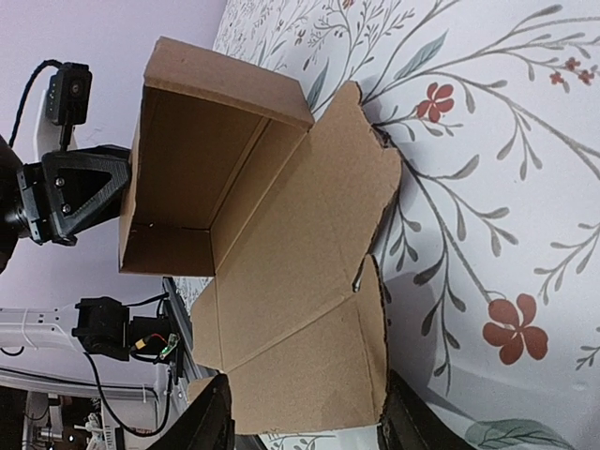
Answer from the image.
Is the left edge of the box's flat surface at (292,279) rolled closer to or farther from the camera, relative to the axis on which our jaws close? farther from the camera
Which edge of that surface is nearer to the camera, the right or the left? the right edge
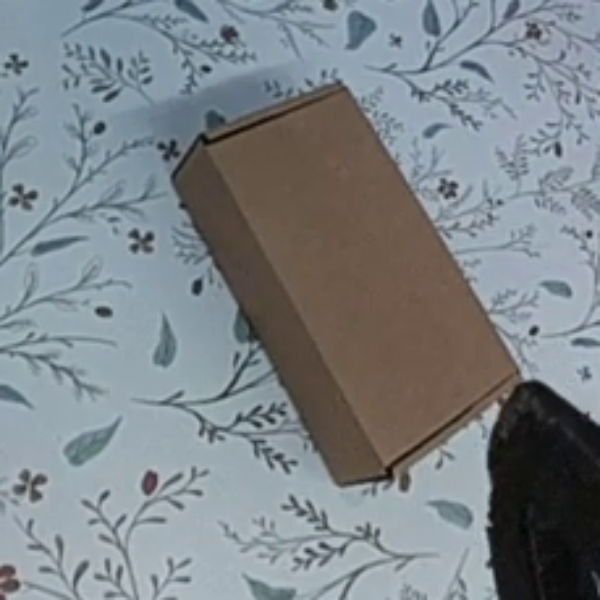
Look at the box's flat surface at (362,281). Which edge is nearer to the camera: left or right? the left edge
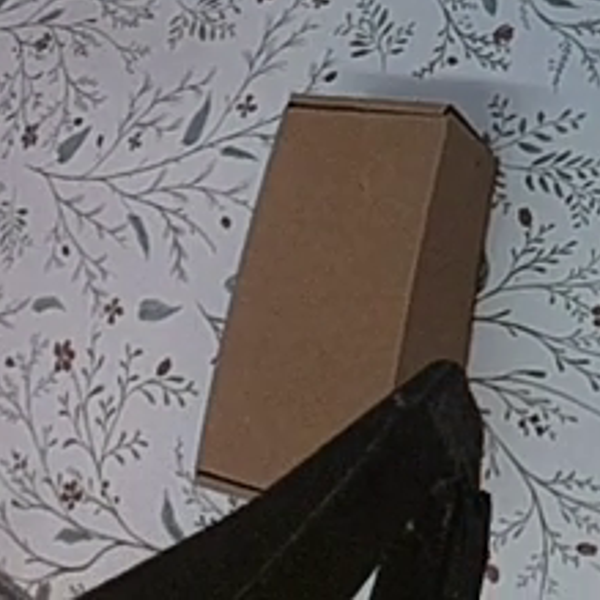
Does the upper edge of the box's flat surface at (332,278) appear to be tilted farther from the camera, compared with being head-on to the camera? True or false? true
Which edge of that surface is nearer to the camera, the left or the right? the right edge
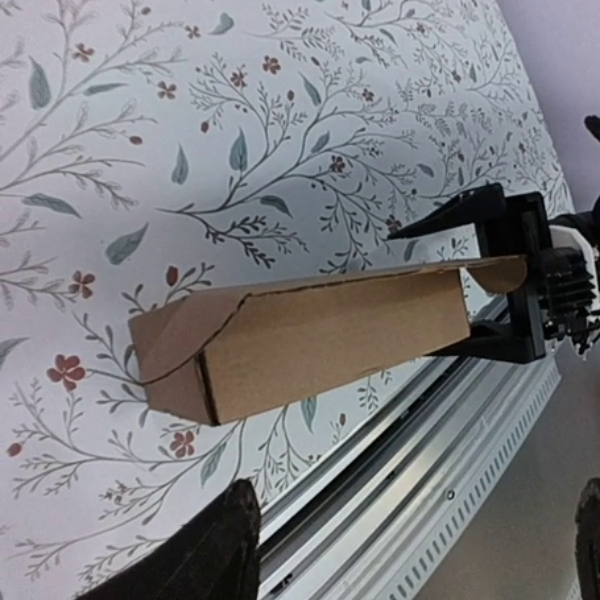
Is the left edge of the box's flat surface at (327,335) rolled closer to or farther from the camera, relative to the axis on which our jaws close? closer to the camera
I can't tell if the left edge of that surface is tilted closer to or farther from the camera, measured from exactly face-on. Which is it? closer to the camera
